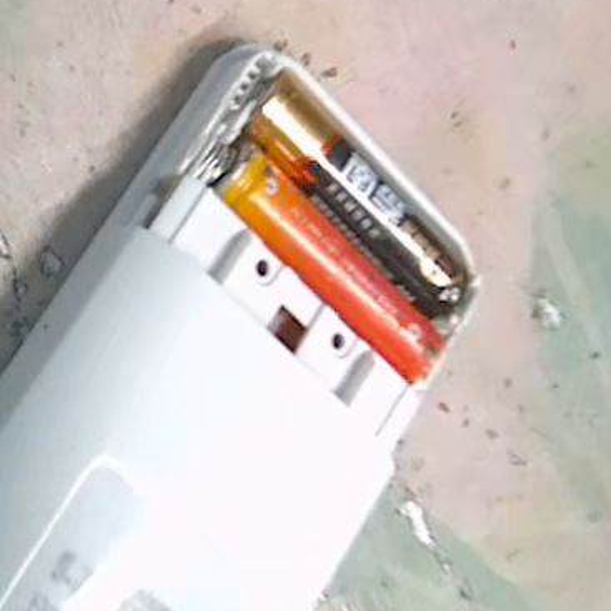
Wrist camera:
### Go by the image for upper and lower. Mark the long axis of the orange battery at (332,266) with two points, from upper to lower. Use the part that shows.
(236,167) and (431,369)

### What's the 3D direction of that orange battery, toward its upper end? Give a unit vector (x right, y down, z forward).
(-0.65, -0.62, -0.44)

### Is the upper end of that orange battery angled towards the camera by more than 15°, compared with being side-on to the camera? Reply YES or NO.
YES

